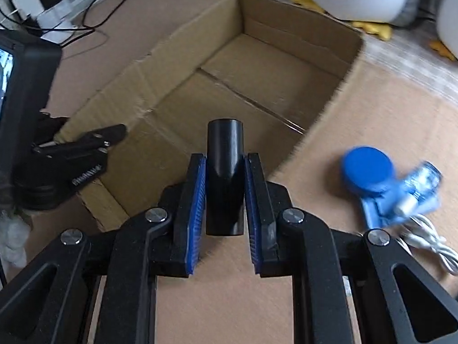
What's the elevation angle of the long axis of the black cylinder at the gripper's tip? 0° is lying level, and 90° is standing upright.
19°
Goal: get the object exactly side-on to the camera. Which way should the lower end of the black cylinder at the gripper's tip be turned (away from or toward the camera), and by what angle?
Turn it 3° away from the camera
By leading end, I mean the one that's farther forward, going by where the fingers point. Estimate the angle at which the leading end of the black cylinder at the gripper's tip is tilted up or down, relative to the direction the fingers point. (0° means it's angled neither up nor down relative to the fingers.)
54° up
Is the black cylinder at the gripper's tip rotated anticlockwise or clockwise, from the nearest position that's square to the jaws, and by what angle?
0°
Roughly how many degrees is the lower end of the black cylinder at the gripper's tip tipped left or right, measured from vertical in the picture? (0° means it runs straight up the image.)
0°
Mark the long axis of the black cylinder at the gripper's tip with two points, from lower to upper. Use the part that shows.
(226,236) and (225,118)
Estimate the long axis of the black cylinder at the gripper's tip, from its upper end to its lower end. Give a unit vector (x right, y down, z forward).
(0.01, 1.00, -0.06)
